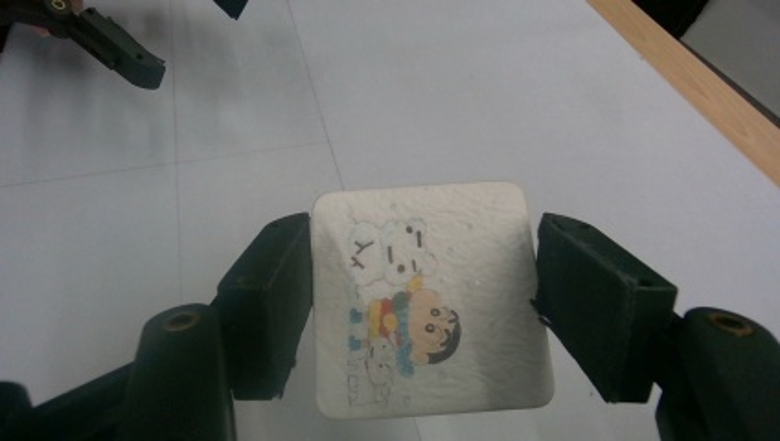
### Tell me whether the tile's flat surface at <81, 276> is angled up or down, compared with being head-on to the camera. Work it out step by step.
Normal (right, down, forward): x=0.12, y=-0.54, z=-0.83
Result: Up

